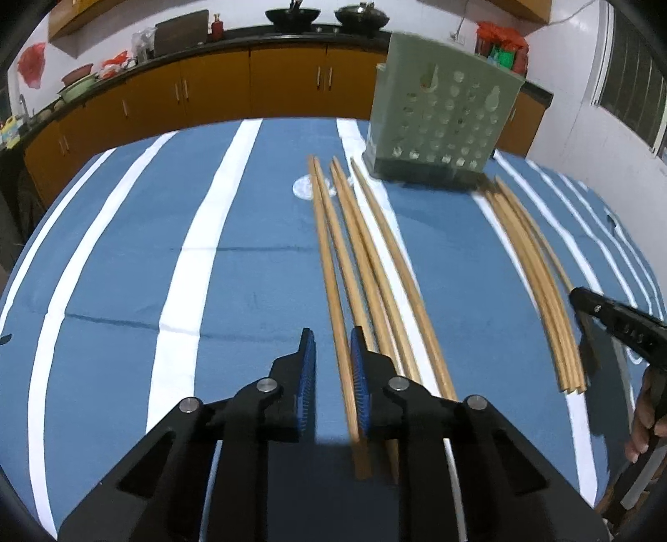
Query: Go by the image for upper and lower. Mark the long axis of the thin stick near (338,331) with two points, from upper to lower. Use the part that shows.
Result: (314,181) and (363,479)
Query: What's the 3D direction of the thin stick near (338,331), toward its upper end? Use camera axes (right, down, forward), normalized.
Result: [-0.14, -0.80, 0.58]
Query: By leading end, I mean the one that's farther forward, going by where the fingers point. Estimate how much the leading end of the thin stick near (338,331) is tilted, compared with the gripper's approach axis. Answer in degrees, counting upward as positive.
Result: 38
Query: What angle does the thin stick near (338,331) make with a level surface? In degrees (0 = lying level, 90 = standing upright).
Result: 0°
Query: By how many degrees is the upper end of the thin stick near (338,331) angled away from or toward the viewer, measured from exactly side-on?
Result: 33° away
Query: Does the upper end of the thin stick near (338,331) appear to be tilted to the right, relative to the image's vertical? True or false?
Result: false
